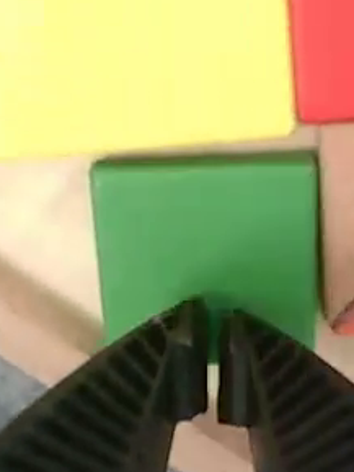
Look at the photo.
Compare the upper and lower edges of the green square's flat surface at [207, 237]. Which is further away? Lower
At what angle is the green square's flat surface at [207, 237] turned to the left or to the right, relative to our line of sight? 0°
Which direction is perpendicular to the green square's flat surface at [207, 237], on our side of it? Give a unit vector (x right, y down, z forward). [-0.04, 0.42, -0.91]
